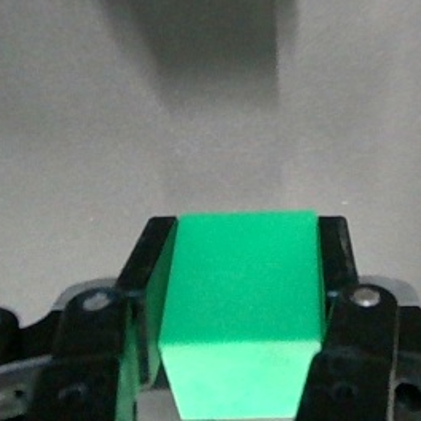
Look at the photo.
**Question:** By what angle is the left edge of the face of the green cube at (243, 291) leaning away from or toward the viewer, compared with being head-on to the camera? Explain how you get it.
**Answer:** Normal (right, down, forward): (-0.08, -0.67, -0.74)
Result: away by 3 degrees

